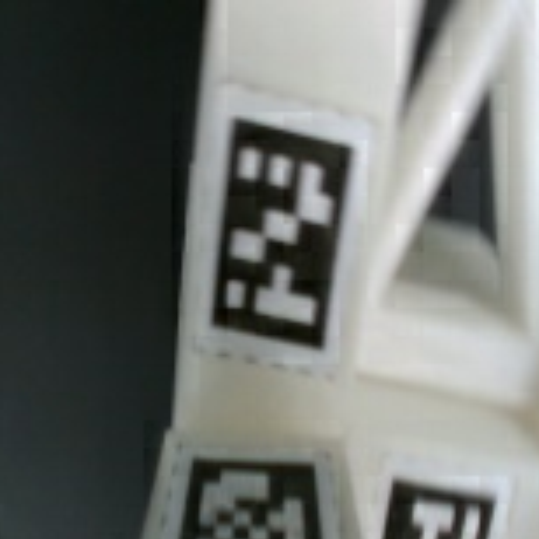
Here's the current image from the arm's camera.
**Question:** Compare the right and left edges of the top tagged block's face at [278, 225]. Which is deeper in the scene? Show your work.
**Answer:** Normal (right, down, forward): (0.14, 0.26, -0.95)
Result: right

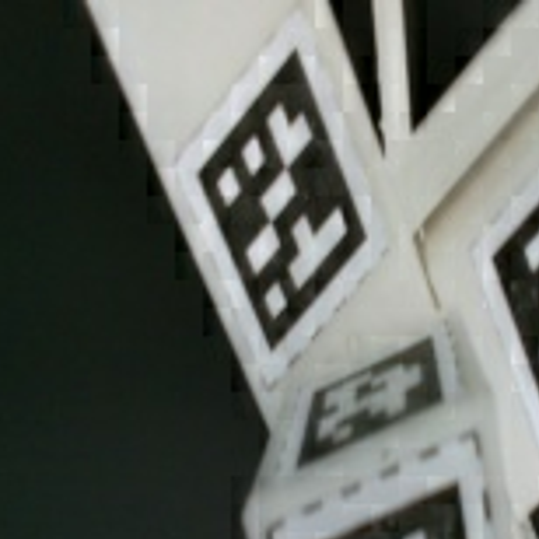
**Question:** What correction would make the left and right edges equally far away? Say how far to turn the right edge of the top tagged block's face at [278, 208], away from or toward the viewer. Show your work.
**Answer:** Normal (right, down, forward): (-0.15, 0.16, -0.98)
Result: turn it away from the viewer by 8 deg

